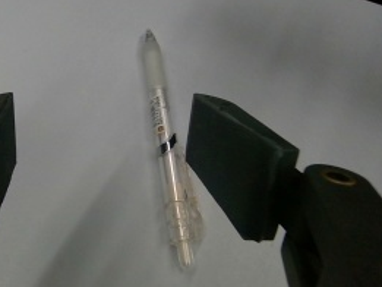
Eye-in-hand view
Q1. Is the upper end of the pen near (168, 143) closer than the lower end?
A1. Nope

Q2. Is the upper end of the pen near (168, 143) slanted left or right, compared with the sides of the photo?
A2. Left

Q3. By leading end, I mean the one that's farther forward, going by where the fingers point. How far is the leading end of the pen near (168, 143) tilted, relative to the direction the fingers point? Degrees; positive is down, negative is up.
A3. -39

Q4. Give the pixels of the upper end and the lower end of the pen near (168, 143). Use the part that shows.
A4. (145, 30) and (193, 268)

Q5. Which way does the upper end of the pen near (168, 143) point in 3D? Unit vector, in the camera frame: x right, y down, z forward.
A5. x=-0.20, y=-0.87, z=0.44

